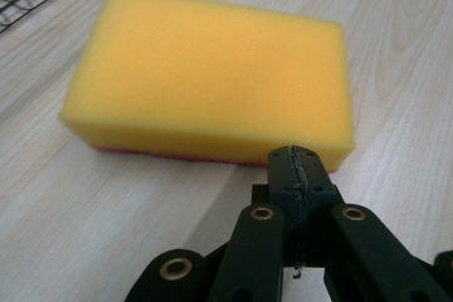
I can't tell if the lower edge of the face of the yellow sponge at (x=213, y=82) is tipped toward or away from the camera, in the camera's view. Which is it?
Toward
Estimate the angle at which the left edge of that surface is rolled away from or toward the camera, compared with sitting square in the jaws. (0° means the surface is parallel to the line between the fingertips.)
Toward by 9 deg
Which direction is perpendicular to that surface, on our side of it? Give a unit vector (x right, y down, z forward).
[0.03, -0.38, -0.93]
